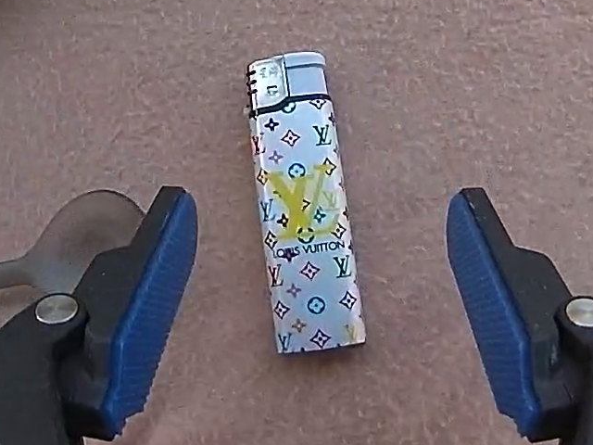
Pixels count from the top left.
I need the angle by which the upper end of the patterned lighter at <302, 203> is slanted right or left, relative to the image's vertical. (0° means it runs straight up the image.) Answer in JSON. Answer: {"direction": "left", "degrees": 8}
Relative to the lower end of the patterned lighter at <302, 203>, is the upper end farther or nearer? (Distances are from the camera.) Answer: farther
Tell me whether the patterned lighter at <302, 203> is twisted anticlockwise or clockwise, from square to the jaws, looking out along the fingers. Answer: anticlockwise
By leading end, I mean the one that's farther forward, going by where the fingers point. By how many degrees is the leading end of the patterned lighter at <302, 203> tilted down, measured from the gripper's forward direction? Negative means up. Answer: -52
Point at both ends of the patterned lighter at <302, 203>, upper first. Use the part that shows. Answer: <283, 54> and <323, 351>
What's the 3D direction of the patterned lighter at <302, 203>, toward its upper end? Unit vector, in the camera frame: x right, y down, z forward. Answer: [-0.13, -0.99, 0.12]
